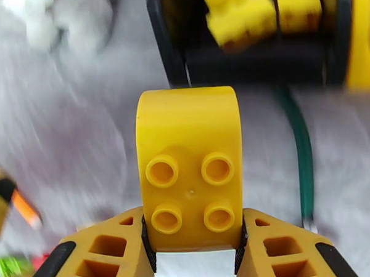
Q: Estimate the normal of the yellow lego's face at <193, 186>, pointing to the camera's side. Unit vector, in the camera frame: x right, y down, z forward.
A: [-0.02, 0.11, -0.99]
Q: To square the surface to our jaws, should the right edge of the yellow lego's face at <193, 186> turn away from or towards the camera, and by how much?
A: Turn it towards the camera by 1°.
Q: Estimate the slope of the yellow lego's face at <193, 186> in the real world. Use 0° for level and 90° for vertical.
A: 21°.
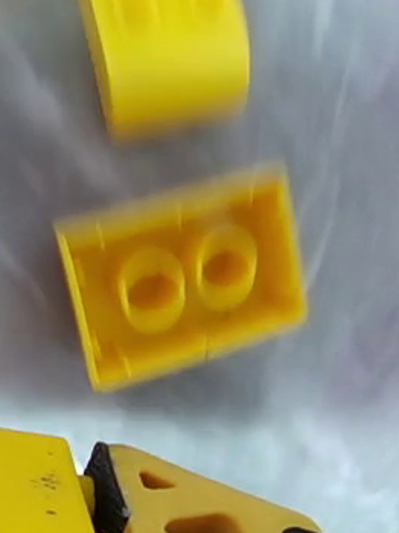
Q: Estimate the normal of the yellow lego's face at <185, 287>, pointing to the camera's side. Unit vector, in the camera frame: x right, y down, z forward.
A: [0.26, 0.09, -0.96]
